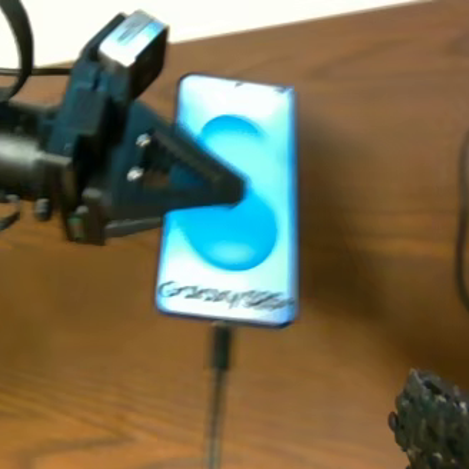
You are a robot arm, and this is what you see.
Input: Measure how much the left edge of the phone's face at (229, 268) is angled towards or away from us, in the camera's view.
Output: towards us by 11°
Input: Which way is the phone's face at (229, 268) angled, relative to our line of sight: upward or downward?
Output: upward
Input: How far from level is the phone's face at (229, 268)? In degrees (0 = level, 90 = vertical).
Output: 24°
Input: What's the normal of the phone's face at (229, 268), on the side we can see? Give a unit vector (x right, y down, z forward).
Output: x=0.18, y=-0.40, z=-0.90
